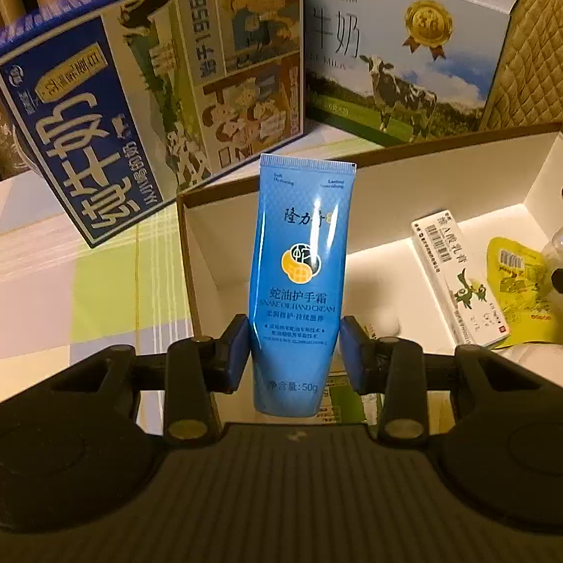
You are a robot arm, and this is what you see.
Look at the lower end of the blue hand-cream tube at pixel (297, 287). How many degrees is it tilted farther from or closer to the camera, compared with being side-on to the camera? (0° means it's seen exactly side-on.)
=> 5 deg closer to the camera
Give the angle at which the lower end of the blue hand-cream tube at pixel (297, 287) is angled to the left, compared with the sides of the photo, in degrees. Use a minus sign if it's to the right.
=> 5
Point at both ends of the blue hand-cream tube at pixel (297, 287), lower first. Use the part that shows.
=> (286, 416) and (307, 157)
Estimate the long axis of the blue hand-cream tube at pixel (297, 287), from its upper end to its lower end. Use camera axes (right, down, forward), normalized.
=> (-0.09, 0.99, -0.09)
